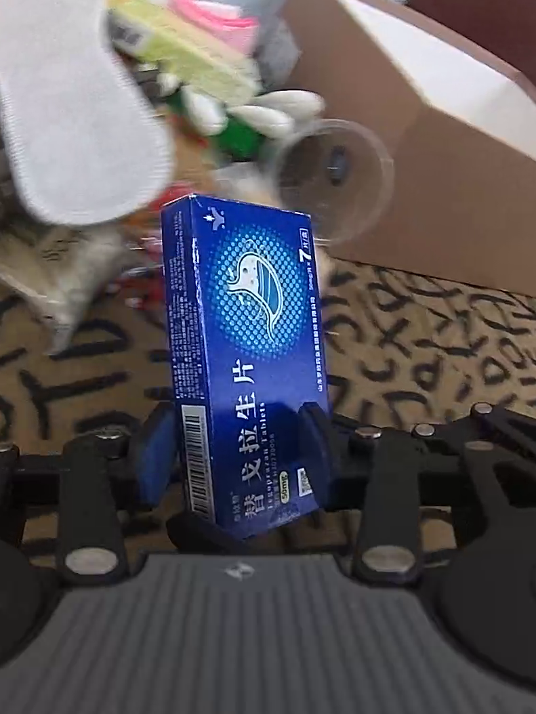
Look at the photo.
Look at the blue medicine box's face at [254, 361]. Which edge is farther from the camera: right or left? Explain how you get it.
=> Normal (right, down, forward): (0.65, -0.07, -0.76)
Result: right
